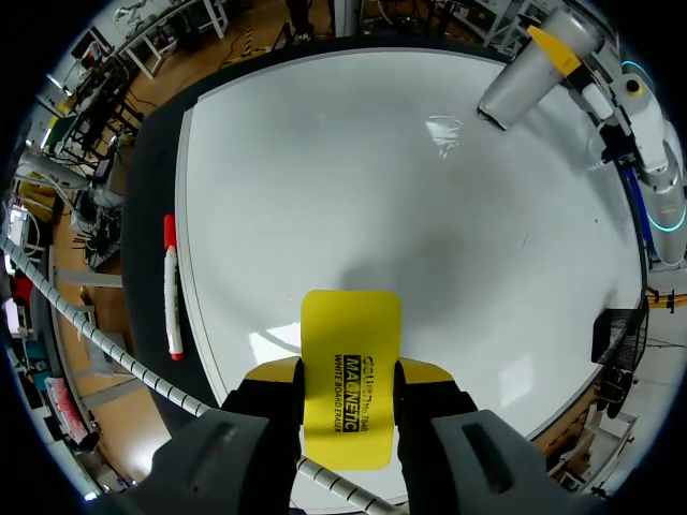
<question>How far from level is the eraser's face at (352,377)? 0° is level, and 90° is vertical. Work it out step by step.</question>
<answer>Normal (right, down, forward): x=0.01, y=-0.27, z=-0.96
Up: x=-0.02, y=-0.13, z=-0.99
Result: 9 degrees</answer>
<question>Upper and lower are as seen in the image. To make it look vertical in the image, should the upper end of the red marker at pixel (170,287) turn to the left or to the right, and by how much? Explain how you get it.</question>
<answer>Ends: upper (173,214); lower (178,360)
Result: turn it 2 degrees right</answer>
